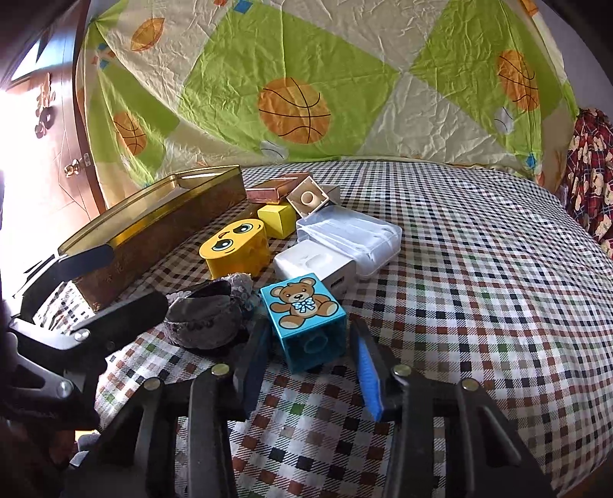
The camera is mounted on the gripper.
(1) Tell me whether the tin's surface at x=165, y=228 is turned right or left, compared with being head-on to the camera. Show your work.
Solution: Normal (right, down, forward): [0.91, 0.14, -0.40]
Result: Right
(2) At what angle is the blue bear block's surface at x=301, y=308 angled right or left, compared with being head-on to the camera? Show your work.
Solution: Normal (right, down, forward): [-0.05, -0.87, -0.49]
Result: Left by 5 deg
